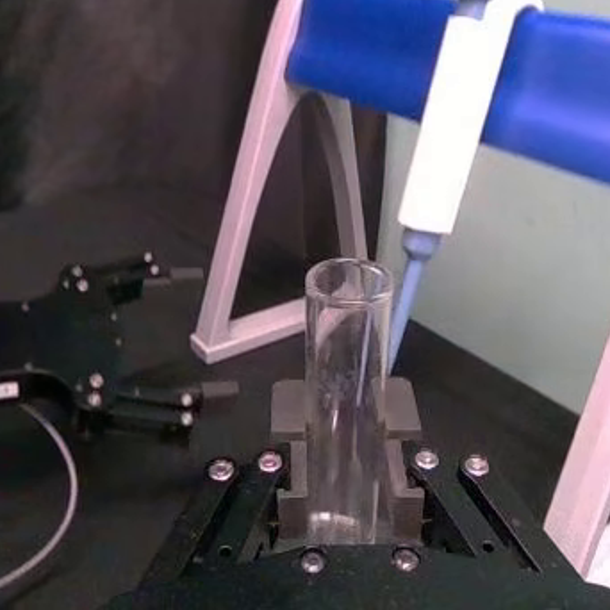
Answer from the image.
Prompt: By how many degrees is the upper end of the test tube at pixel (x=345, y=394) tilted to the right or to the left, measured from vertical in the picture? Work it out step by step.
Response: Ends: upper (x=346, y=259); lower (x=344, y=544)
Result: 0°.

